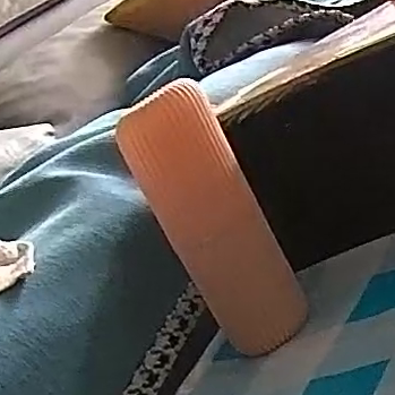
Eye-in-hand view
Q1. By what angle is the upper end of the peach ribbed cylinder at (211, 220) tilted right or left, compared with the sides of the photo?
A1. left by 26°

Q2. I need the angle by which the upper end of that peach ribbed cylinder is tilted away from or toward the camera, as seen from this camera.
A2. toward by 14°

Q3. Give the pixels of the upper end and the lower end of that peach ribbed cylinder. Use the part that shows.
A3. (152, 93) and (278, 346)

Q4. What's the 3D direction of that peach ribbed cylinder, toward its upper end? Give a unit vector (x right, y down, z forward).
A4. (-0.48, -0.86, -0.20)

